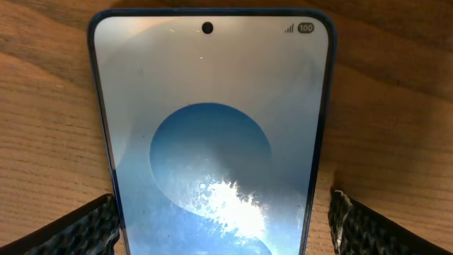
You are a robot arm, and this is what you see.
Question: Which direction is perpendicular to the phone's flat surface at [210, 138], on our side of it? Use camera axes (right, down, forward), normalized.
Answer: x=-0.02, y=0.30, z=-0.95

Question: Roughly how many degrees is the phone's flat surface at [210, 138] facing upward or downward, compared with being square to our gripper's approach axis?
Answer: Up by 8°.

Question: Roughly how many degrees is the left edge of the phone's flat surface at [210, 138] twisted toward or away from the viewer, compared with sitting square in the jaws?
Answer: Away by 1°.

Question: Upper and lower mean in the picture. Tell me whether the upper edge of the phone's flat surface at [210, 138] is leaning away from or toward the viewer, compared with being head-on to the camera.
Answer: Toward.

